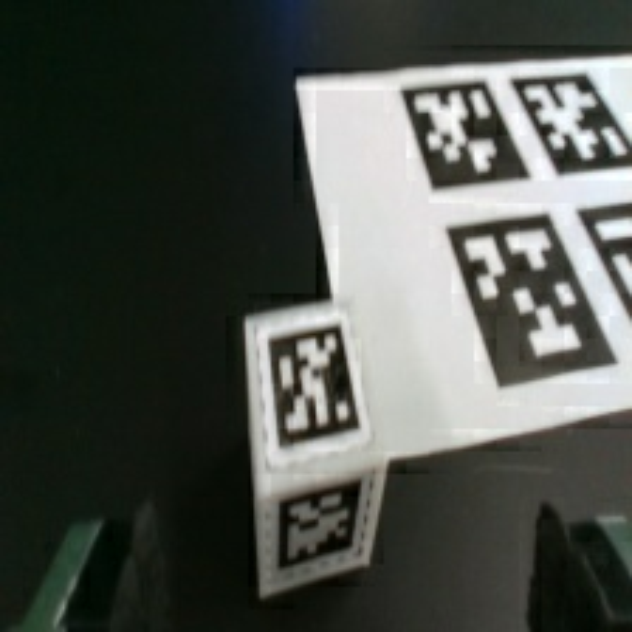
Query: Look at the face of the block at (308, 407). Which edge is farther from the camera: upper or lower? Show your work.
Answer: Normal (right, down, forward): x=0.06, y=-0.71, z=-0.70
Result: the upper edge
